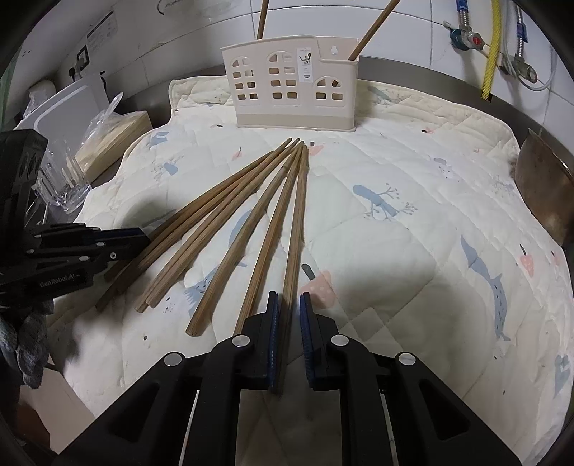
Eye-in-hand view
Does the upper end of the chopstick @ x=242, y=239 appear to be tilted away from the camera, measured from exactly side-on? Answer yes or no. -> yes
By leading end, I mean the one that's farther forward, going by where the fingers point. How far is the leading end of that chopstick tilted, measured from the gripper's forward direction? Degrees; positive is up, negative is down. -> 37
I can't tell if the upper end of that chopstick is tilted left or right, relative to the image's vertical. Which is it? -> right
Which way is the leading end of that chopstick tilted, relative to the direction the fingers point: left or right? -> right
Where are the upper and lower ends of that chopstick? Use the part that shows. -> x=300, y=146 and x=190, y=335
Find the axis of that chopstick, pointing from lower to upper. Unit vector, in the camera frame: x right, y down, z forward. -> x=0.32, y=-0.72, z=0.62
